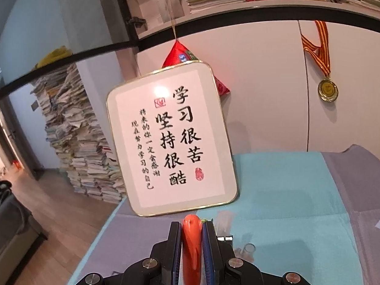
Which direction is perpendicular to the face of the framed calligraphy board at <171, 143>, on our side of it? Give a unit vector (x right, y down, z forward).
(-0.13, 0.01, -0.99)
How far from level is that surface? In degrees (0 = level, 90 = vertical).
64°
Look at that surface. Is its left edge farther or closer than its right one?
Farther
